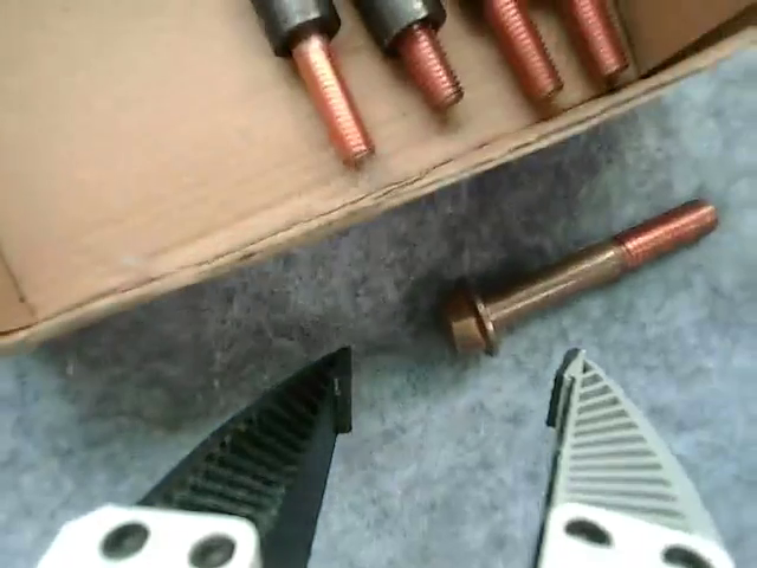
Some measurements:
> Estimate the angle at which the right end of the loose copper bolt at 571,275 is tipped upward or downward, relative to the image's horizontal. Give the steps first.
Ends: right 714,207; left 449,333
Result: 25 degrees up.
